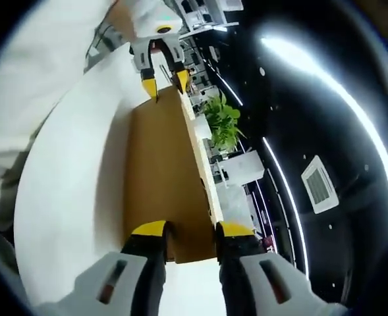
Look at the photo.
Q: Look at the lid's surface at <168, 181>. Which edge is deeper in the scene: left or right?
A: left
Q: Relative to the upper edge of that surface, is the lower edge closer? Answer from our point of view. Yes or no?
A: yes
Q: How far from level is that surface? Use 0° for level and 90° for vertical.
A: 87°
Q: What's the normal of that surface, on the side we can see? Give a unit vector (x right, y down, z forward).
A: x=-0.39, y=-0.44, z=-0.81
